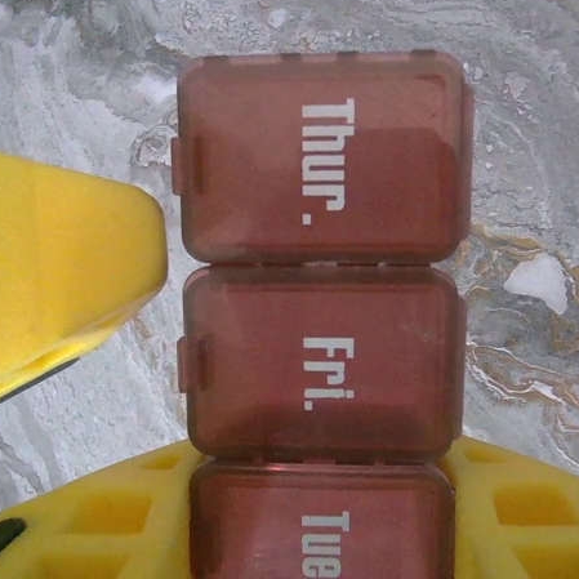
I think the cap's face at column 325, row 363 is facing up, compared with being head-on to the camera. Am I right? No
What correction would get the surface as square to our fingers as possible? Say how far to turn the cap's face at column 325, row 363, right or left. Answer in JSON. {"turn": "right", "degrees": 5}
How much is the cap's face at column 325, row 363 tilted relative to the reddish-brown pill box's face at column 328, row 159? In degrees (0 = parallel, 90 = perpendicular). 1 deg
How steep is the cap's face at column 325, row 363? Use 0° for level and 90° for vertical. 28 deg
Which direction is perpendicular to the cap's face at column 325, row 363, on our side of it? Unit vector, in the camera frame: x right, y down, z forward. (-0.13, 0.14, -0.98)
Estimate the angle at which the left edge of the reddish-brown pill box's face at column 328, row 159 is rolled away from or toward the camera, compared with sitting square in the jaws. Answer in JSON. {"direction": "away", "degrees": 4}
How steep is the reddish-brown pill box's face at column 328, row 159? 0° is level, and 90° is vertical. 29 deg
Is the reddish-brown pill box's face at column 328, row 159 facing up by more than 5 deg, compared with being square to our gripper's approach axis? Yes
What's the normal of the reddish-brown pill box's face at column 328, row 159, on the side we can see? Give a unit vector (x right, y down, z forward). (-0.12, 0.15, -0.98)
